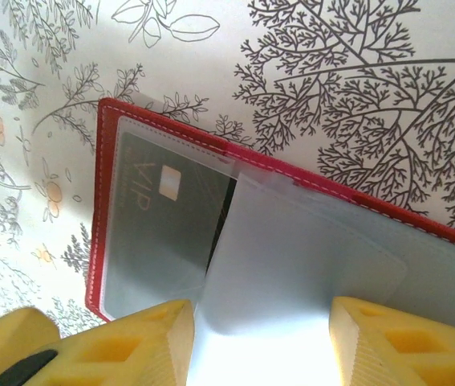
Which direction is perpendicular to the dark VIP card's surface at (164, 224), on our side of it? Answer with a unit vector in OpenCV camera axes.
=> (-0.56, 0.22, -0.80)
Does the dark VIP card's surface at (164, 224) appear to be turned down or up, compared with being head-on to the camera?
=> Down.
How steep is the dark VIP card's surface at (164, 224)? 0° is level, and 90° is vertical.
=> 1 degree.
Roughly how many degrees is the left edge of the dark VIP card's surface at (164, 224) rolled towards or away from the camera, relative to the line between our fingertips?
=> Away by 29 degrees.
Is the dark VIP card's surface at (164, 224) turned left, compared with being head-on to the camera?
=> Yes.
